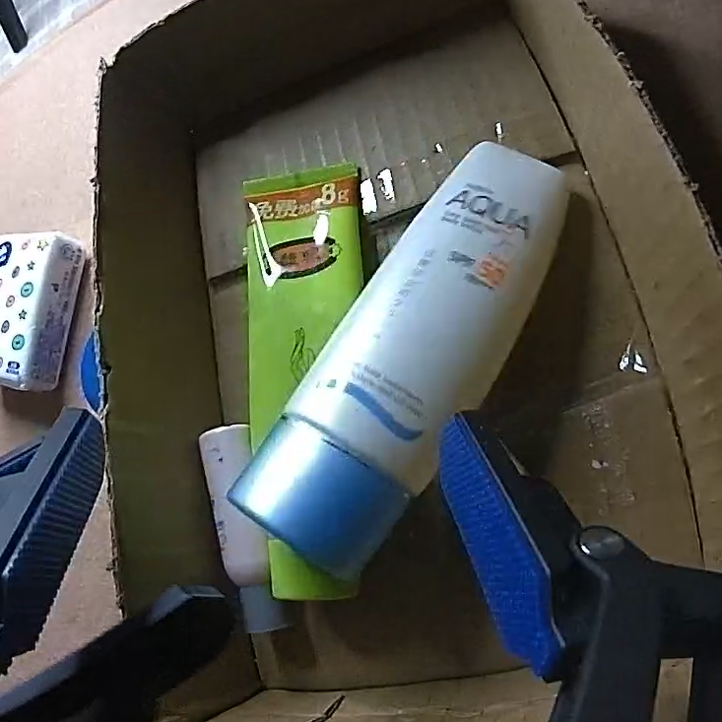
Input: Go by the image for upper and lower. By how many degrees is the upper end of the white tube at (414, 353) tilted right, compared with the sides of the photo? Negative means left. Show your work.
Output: Ends: upper (531, 154); lower (283, 543)
Result: 33
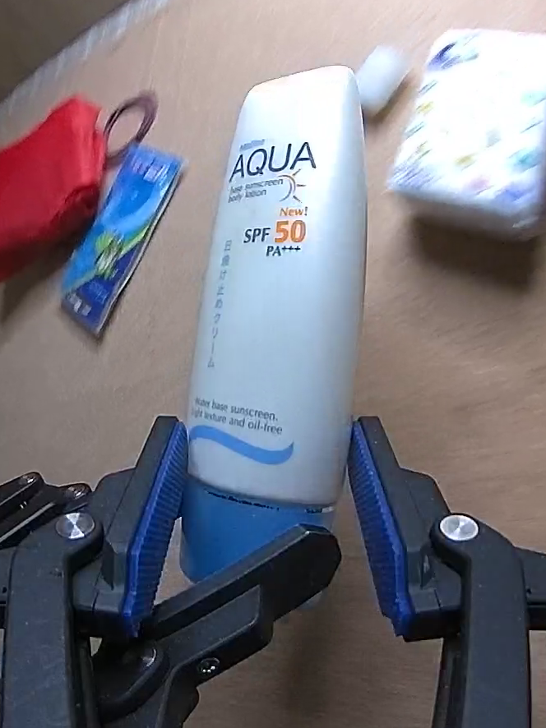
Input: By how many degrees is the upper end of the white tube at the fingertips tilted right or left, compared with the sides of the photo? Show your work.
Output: Ends: upper (305, 62); lower (246, 586)
Result: 6 deg right.
